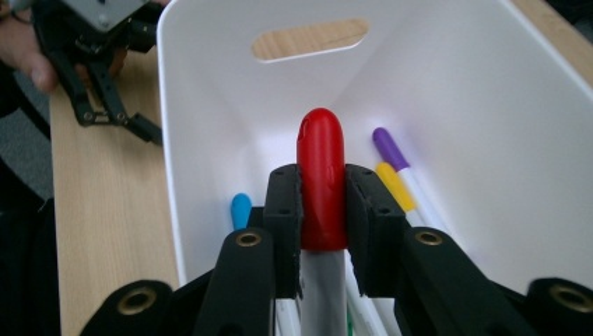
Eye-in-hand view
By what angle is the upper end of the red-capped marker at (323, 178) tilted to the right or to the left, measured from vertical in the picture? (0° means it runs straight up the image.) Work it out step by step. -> Ends: upper (318, 108); lower (327, 250)
Result: Left by 4°.
